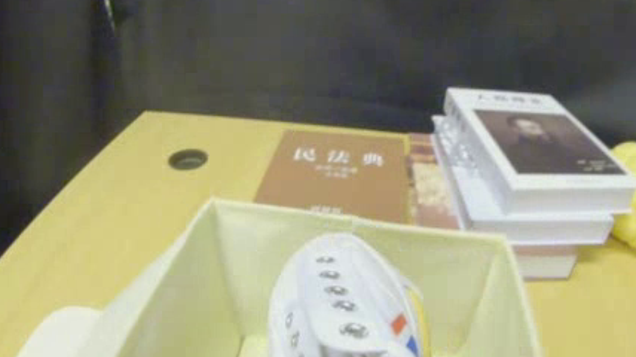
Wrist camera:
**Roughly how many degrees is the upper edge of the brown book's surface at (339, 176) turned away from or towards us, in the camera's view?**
59° away from us.

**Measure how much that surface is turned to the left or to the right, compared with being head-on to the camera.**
0°.

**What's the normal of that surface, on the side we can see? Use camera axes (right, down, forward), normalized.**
x=-0.03, y=-0.85, z=-0.52

